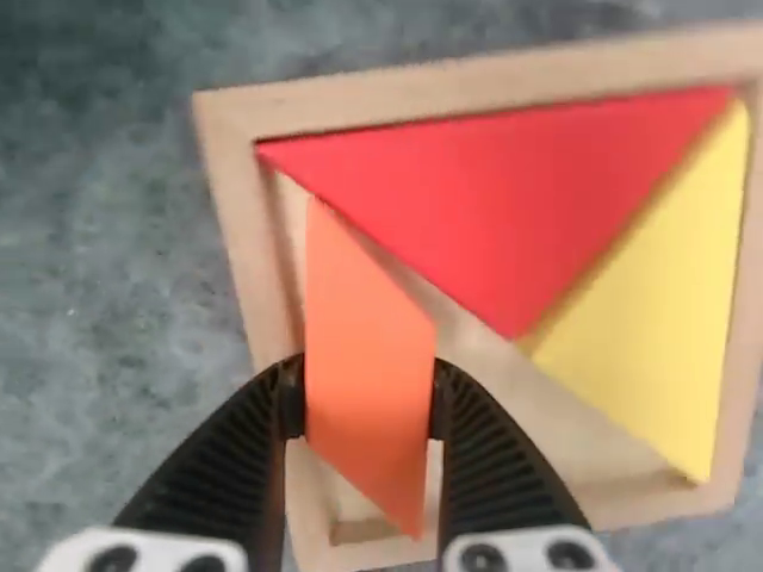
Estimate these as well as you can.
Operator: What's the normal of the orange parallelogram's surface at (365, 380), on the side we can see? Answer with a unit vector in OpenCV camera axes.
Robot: [0.04, 0.14, -0.99]
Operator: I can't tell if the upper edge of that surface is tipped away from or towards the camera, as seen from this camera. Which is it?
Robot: Towards.
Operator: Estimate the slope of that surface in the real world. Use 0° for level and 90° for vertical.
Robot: 13°.
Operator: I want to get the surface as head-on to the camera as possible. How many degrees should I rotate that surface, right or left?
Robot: 0°.
